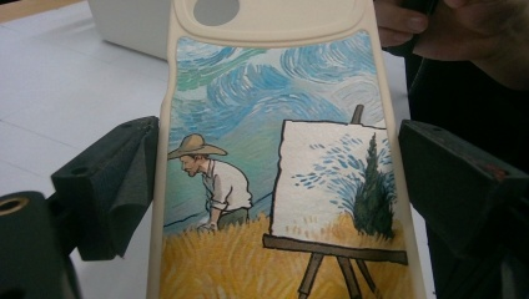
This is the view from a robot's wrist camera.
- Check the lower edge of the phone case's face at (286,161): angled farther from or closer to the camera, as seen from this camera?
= closer
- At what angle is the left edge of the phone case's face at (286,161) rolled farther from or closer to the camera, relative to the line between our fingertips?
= 1 deg farther
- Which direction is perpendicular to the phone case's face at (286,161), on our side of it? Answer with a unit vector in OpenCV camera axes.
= x=-0.02, y=-0.30, z=-0.95
